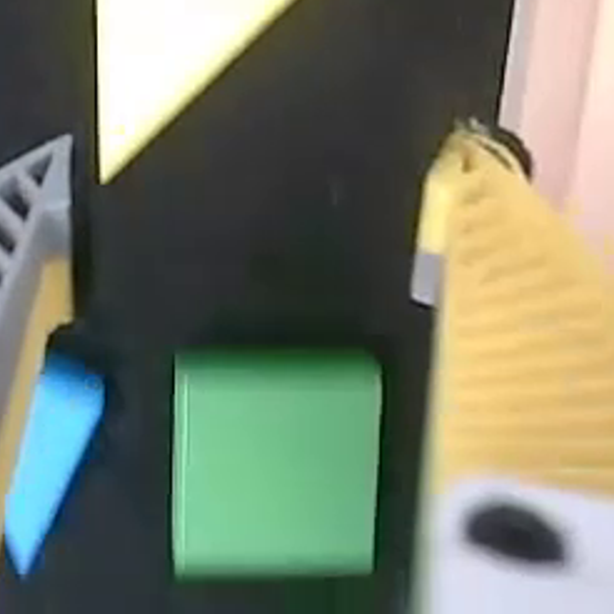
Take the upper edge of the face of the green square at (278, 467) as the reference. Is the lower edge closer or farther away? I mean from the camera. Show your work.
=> Normal (right, down, forward): x=0.19, y=0.45, z=-0.87
Result: farther away
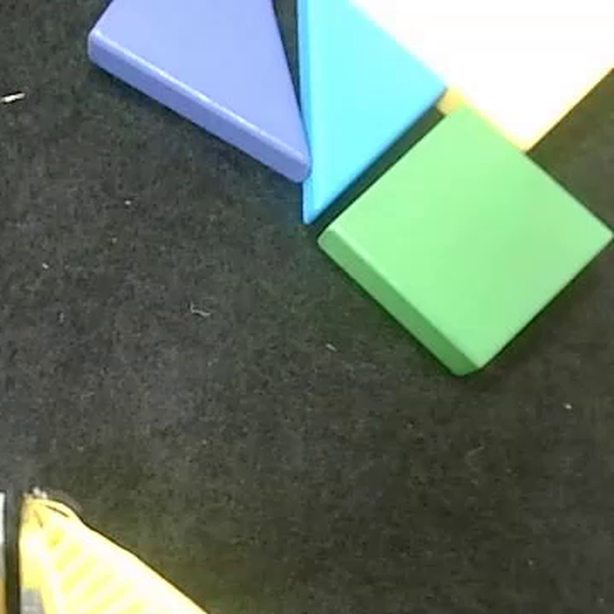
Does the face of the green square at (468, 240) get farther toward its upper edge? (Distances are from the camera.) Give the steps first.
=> Normal (right, down, forward): x=0.28, y=-0.22, z=-0.93
Result: yes
